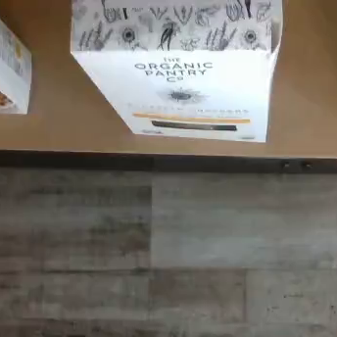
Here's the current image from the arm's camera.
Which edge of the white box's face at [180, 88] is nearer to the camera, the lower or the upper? Upper.
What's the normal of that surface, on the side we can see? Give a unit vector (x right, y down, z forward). (-0.06, 0.97, -0.23)
